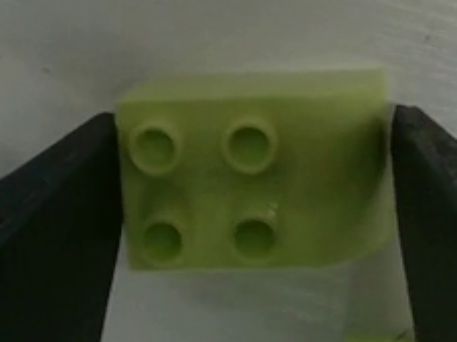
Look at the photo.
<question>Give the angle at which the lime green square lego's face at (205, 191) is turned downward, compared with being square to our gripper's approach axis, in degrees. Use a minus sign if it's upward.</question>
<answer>-41</answer>
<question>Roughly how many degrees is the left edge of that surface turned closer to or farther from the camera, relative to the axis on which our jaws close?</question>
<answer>closer by 1°</answer>
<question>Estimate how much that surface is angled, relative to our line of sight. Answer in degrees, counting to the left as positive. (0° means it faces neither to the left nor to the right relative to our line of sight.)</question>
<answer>5</answer>
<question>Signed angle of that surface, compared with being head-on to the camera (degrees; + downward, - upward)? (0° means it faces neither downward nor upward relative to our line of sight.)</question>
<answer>21</answer>
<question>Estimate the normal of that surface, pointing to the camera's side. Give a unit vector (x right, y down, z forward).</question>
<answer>(-0.05, 0.33, -0.94)</answer>
